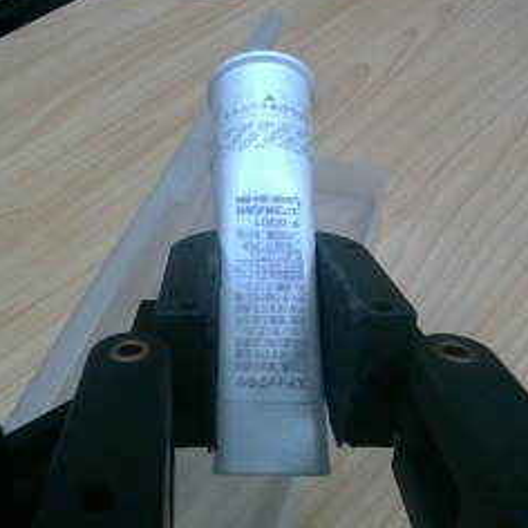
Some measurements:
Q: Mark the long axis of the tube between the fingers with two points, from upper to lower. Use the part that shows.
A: (256,51) and (276,474)
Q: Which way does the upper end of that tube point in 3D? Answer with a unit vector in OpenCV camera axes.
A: x=-0.04, y=-0.94, z=0.35
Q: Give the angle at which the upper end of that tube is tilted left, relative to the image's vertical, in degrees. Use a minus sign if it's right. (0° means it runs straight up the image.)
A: 3
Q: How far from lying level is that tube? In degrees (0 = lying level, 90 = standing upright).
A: 16°
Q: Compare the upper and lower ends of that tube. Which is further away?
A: the upper end
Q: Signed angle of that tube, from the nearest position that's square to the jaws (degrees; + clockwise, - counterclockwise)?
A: -1
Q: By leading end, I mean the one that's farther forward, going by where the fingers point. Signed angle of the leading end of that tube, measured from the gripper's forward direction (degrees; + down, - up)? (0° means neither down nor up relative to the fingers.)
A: -51
